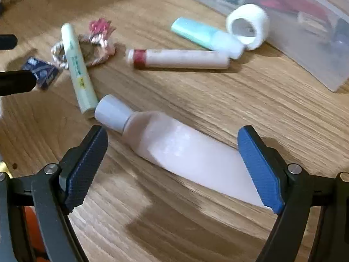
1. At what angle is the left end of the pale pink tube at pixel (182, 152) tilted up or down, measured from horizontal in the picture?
Up by 28 degrees.
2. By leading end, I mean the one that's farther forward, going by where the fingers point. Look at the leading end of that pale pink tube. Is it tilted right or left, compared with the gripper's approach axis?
Left.
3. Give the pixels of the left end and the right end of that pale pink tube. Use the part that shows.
(99, 102) and (270, 192)
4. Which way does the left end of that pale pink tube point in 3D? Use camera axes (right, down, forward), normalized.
[-0.87, -0.48, 0.13]
